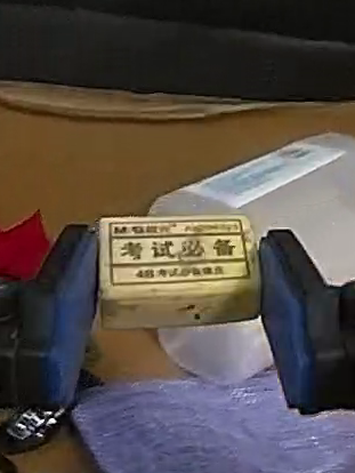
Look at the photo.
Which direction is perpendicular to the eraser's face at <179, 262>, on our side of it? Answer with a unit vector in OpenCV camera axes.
(0.07, -0.61, -0.79)

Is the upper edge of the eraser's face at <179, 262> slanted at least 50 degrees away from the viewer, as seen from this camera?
no

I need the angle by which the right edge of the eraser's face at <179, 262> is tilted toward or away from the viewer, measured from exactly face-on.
5 degrees away from the viewer

